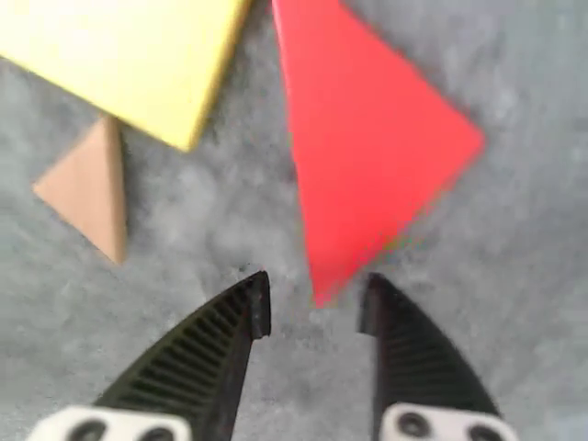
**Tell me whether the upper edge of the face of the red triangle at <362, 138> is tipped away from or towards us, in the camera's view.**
Towards us.

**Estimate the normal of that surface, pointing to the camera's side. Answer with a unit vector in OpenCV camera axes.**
x=-0.15, y=0.44, z=-0.88

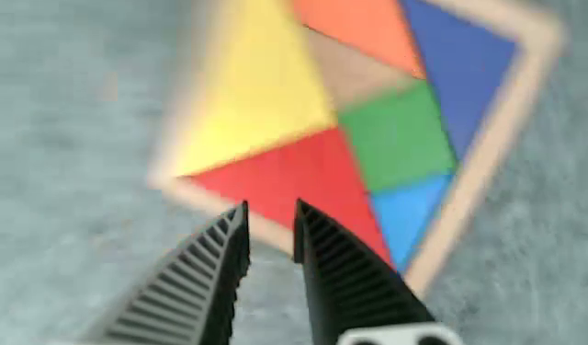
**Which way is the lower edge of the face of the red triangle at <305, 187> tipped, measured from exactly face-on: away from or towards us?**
Away from us.

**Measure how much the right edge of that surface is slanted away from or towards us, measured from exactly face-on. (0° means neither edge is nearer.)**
Towards us by 10 deg.

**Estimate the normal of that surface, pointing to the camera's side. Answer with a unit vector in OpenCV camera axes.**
x=-0.19, y=0.22, z=-0.96

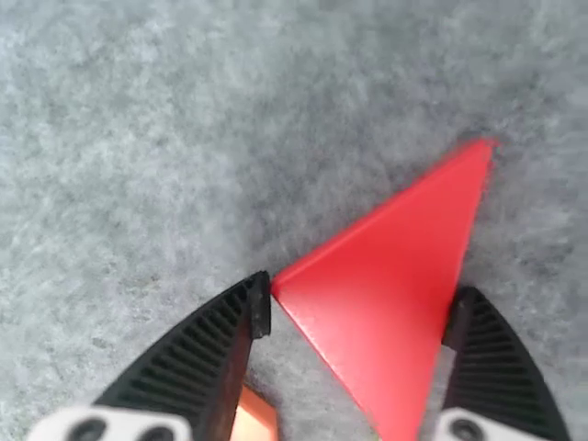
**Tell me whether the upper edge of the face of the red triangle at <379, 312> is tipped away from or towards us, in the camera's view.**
Towards us.

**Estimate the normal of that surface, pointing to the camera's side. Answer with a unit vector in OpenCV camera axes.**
x=-0.09, y=0.21, z=-0.97

